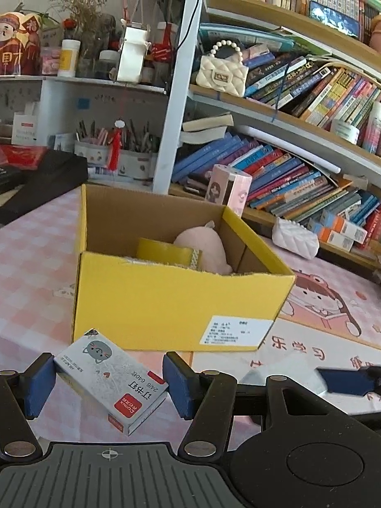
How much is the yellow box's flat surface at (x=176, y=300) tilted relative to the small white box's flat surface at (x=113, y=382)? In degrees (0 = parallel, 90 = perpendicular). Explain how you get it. Normal (right, down, forward): (0.29, 0.50, -0.82)
Other normal: (0.22, -0.76, -0.61)
Result: 80 deg.
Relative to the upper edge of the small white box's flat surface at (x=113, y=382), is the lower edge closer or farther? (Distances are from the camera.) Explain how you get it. Normal (right, down, forward): (0.22, -0.76, -0.61)
Result: Closer.
